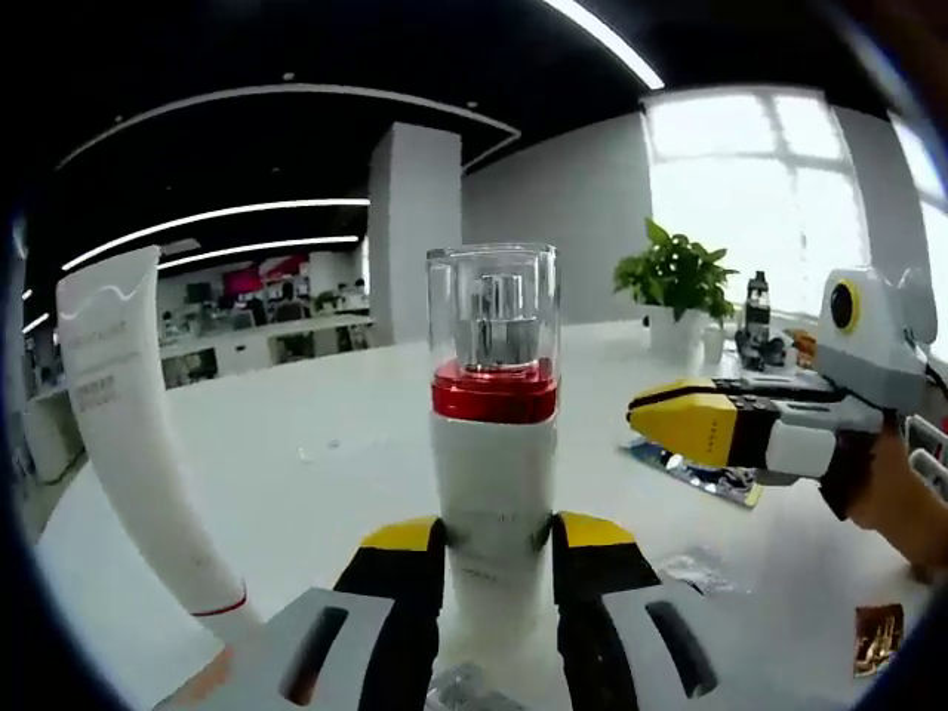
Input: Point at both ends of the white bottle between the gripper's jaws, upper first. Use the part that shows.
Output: <492, 244> and <495, 634>
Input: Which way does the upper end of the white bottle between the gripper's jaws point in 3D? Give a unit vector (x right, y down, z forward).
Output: (-0.02, -0.99, -0.12)
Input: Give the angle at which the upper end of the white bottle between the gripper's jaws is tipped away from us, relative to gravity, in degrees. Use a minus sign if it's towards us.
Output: 5
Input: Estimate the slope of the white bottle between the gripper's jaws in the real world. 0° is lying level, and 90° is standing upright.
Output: 85°
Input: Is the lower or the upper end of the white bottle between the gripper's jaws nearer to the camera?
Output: the upper end
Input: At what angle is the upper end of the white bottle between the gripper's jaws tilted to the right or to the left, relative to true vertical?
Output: 0°
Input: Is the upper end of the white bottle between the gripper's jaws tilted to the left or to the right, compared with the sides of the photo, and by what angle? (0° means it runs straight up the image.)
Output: 0°
